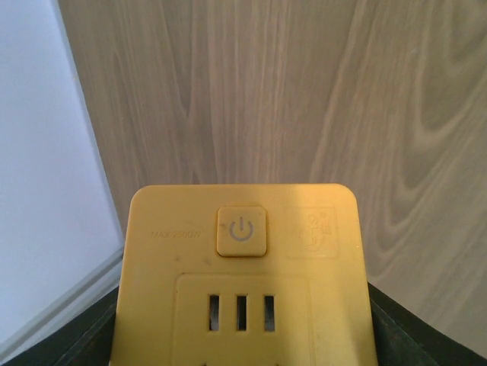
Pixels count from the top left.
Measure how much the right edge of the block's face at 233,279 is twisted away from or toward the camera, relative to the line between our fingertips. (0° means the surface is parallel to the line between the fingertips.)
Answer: 1 degree toward
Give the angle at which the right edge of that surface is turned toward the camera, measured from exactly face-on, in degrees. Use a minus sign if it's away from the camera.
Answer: 3
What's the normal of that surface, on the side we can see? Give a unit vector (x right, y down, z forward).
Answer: x=-0.02, y=-0.36, z=-0.93
